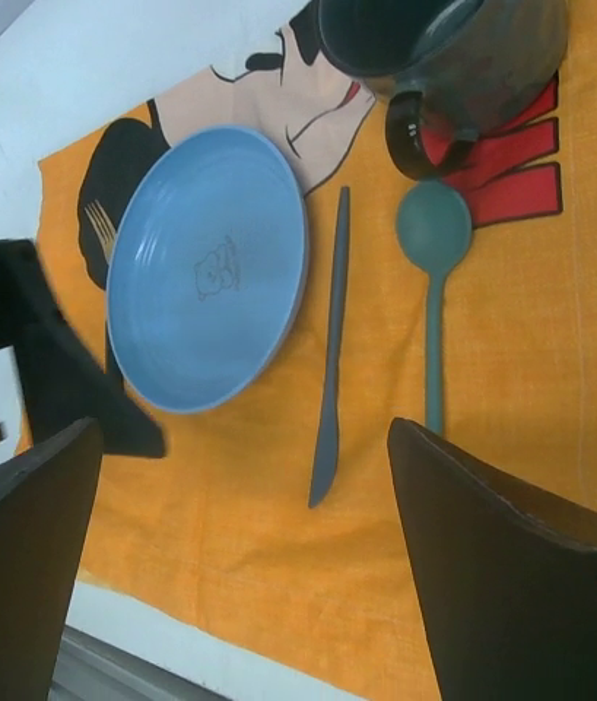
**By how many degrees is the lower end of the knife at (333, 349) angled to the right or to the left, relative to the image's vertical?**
4 deg left

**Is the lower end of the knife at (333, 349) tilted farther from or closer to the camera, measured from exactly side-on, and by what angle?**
3 deg closer

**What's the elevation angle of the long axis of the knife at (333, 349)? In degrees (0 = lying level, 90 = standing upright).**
2 deg

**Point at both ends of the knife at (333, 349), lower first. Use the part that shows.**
(321, 508) and (345, 187)

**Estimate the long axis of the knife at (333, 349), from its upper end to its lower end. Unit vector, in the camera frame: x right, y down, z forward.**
[-0.08, 1.00, -0.05]

